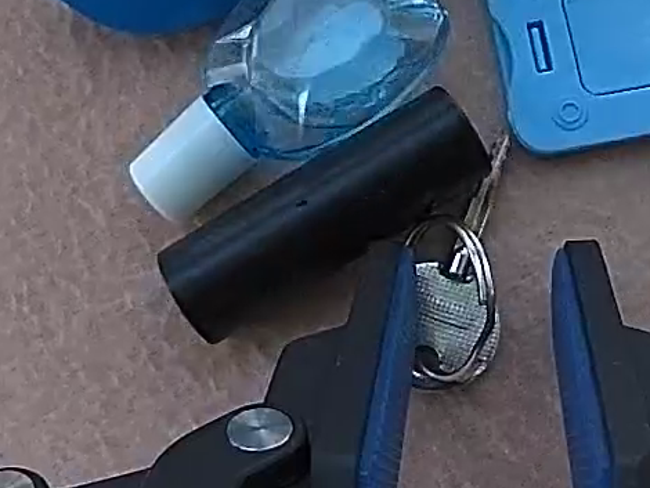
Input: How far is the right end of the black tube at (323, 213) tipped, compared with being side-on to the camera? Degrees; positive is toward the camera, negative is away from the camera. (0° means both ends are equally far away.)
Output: 4
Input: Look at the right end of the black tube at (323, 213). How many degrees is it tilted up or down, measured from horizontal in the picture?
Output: 30 deg up.
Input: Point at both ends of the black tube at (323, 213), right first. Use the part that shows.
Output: (472, 125) and (175, 300)
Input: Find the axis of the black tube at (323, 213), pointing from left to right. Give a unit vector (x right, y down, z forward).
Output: x=0.86, y=-0.51, z=-0.08
